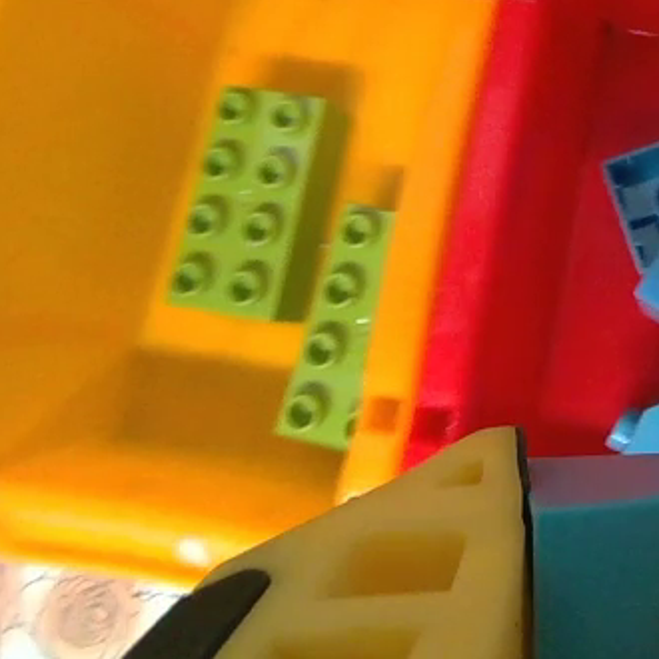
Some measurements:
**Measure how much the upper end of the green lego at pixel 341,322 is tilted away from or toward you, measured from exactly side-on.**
Toward me by 3 degrees.

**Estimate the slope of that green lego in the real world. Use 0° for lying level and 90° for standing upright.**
1 degree.

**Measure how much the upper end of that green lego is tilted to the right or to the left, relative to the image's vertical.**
To the right by 14 degrees.

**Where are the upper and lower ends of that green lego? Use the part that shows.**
370,207 and 310,445

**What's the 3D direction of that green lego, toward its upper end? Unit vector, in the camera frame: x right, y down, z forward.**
x=0.21, y=-0.98, z=-0.05

